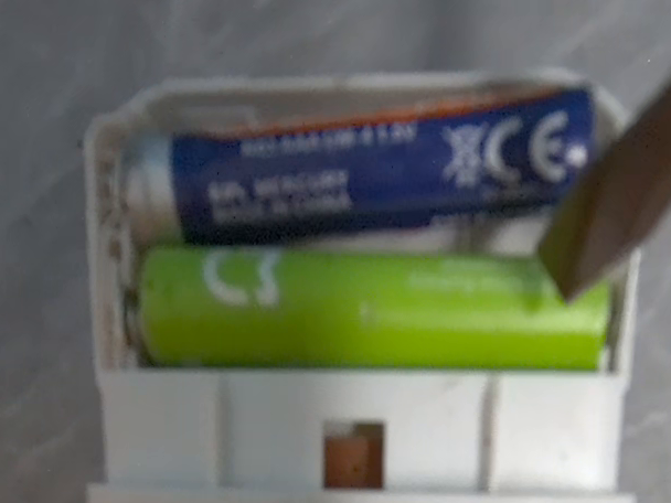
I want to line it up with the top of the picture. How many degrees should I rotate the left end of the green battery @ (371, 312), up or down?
Turn it 2 degrees down.
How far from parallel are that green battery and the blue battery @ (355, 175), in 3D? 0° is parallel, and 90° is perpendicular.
7 degrees.
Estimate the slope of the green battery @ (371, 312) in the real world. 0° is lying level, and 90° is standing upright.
14 degrees.
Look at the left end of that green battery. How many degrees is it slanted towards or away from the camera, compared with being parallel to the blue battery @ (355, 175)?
3 degrees towards the camera.
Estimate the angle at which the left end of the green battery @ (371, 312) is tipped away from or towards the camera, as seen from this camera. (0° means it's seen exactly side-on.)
1 degree away from the camera.
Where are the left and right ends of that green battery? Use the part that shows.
(135, 303) and (609, 321)
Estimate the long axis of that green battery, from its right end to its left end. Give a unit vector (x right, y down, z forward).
(-1.00, -0.03, 0.06)
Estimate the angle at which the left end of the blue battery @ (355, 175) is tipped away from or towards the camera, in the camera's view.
4 degrees away from the camera.
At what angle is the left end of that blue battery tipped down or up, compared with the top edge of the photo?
6 degrees down.
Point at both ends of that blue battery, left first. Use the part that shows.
(124, 200) and (594, 149)
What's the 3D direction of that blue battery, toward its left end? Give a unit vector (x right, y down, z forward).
(-0.99, 0.09, 0.10)
